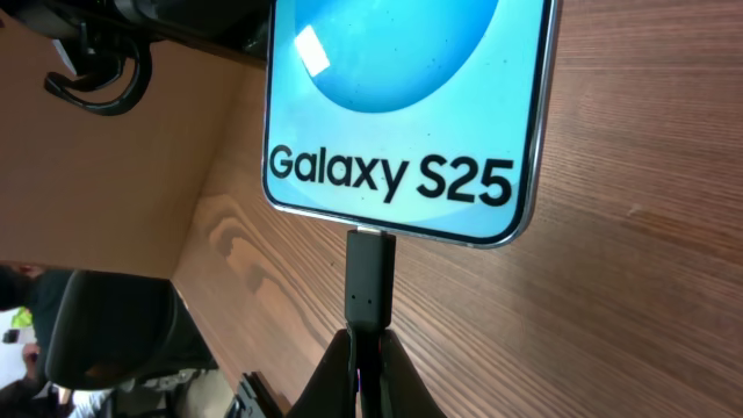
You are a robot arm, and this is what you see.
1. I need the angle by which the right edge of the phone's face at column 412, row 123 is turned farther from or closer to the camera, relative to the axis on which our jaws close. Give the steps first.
Normal (right, down, forward): [-0.49, 0.05, -0.87]
Line between the fingertips: [1.00, 0.01, 0.00]
Result: closer to the camera by 30°
